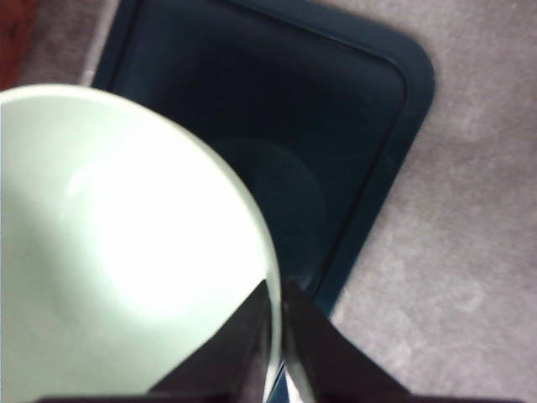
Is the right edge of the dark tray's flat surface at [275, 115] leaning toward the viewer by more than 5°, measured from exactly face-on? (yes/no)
Yes.

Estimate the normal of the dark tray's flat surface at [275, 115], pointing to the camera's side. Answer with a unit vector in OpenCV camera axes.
(-0.24, 0.08, -0.97)

